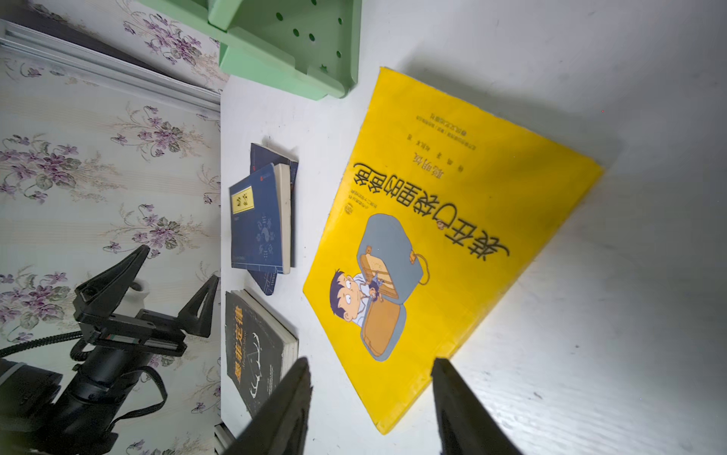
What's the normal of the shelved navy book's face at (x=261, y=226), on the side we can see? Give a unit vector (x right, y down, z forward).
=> (-0.73, 0.04, -0.69)
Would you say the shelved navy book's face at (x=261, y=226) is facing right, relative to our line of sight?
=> no
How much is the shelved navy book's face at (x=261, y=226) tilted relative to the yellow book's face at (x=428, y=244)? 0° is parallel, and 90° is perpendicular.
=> 2 degrees
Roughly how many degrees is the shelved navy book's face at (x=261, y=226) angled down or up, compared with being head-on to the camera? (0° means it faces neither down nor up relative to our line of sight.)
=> down by 5 degrees
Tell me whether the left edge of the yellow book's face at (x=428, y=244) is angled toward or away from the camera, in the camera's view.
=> away
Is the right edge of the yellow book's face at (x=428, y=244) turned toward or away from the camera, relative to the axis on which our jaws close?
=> toward
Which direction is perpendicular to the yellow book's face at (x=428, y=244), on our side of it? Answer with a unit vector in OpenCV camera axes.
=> (-0.72, 0.01, -0.70)
